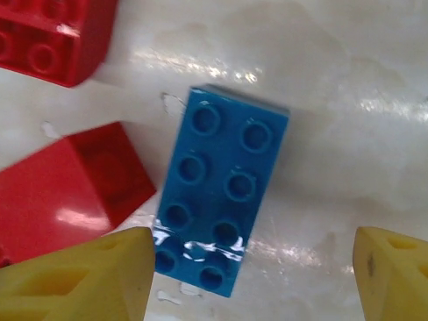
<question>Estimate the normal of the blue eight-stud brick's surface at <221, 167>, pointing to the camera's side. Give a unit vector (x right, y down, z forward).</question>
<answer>(-0.21, 0.24, -0.95)</answer>
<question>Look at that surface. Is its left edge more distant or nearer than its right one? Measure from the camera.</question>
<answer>more distant</answer>
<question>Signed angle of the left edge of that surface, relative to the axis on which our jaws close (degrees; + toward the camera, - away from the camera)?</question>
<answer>-6</answer>
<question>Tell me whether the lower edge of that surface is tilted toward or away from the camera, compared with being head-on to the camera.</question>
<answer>away</answer>
